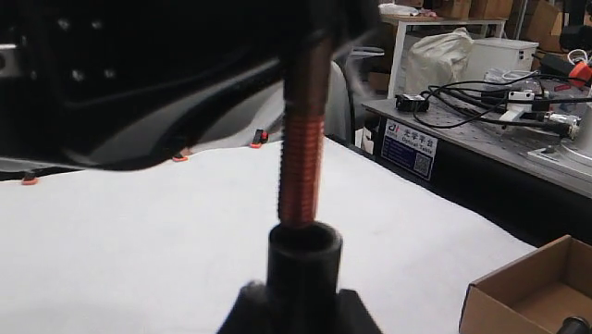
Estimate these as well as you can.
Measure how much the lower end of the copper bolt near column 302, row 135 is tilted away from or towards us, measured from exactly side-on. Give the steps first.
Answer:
Ends: lower column 295, row 227; upper column 309, row 37
Axis, upper to lower (right, down, forward): (-0.07, 0.93, 0.36)
Result: 18° away
